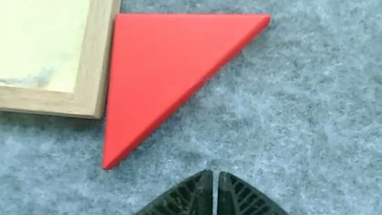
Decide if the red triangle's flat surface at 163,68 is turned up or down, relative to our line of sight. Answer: up
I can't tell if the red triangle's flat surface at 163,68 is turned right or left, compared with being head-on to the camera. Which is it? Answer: left
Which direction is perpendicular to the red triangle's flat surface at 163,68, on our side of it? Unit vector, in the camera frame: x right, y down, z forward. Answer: [-0.14, -0.22, -0.96]
